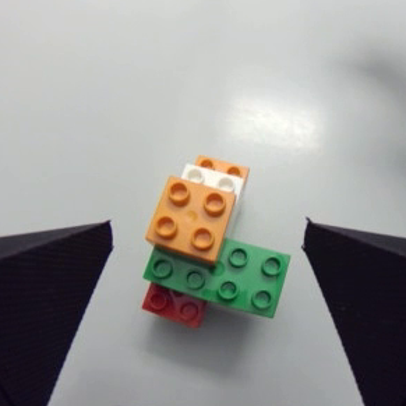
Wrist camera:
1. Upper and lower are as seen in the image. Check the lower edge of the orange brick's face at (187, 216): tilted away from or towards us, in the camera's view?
Towards
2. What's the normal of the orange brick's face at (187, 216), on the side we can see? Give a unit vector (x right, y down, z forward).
[-0.04, -0.34, -0.94]
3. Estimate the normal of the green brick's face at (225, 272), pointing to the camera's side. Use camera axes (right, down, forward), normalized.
[-0.05, -0.34, -0.94]
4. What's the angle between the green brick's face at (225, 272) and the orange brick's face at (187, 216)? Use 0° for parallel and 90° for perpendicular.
0 degrees
